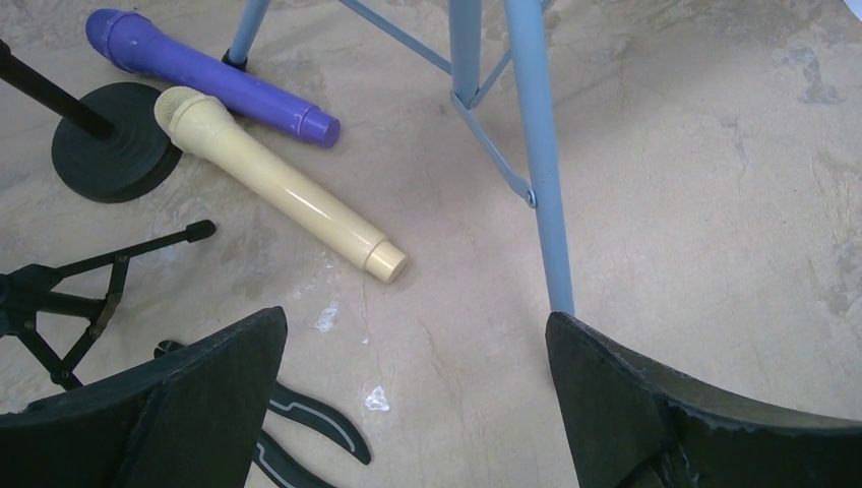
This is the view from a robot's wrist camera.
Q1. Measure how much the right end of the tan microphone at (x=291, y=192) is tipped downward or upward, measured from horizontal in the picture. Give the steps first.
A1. Ends: right (x=399, y=273); left (x=160, y=94)
Result: Downward by 37°

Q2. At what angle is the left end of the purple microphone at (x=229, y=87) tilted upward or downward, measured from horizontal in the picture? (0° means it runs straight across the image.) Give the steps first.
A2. Ends: left (x=87, y=21); right (x=337, y=137)
Result: Upward by 25°

